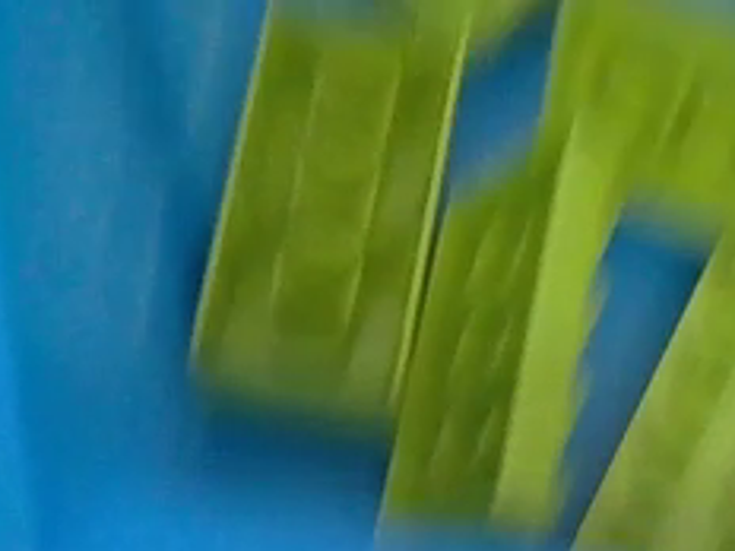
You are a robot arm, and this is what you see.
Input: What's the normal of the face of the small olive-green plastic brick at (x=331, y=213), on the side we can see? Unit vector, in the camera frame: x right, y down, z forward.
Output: [0.12, -0.47, -0.87]
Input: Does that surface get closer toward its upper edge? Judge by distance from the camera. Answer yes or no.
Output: no
